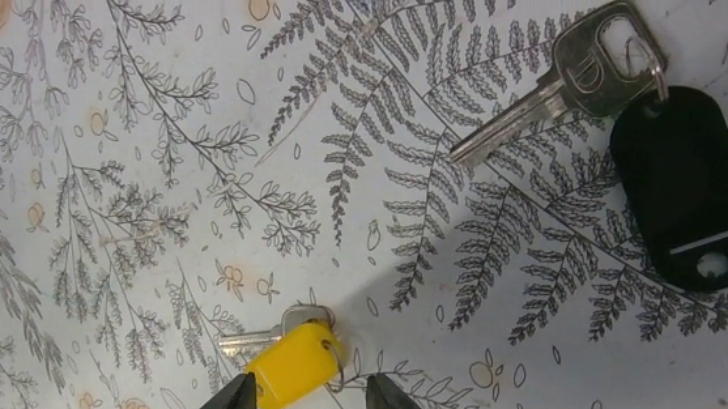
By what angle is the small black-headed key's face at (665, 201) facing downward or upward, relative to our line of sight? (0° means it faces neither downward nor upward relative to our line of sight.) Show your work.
Normal (right, down, forward): x=-0.46, y=0.05, z=-0.89
Result: 3 deg down
